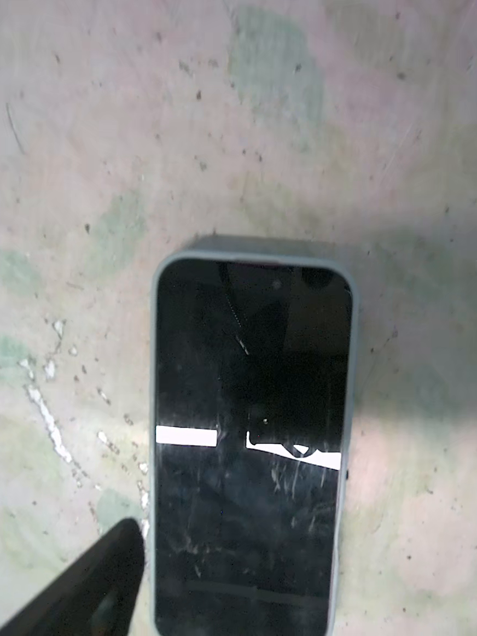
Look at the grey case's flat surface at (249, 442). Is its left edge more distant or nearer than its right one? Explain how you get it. Normal (right, down, forward): (-0.19, 0.13, -0.97)
Result: more distant
